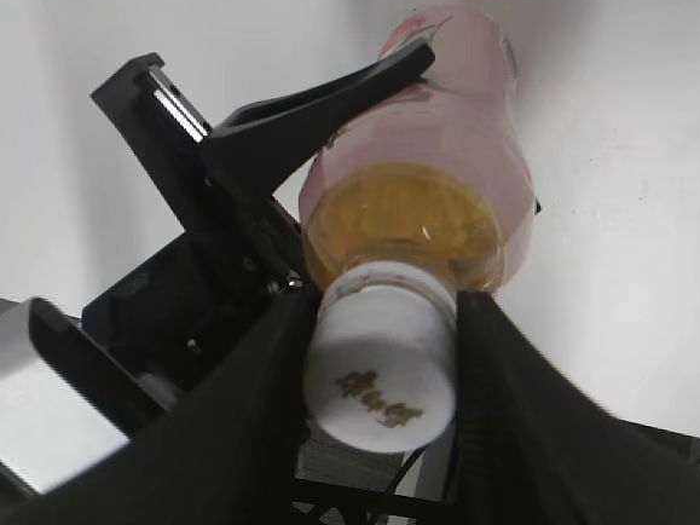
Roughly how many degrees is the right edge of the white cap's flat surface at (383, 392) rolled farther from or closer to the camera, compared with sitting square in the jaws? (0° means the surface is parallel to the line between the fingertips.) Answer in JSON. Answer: {"direction": "closer", "degrees": 7}
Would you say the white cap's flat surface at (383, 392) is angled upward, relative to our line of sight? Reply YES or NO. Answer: NO
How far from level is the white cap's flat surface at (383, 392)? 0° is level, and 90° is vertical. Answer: 18°
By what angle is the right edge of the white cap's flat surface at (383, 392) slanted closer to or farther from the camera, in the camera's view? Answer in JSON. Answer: {"direction": "closer", "degrees": 8}
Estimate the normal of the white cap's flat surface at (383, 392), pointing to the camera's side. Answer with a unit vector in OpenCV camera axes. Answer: x=-0.16, y=0.48, z=-0.86
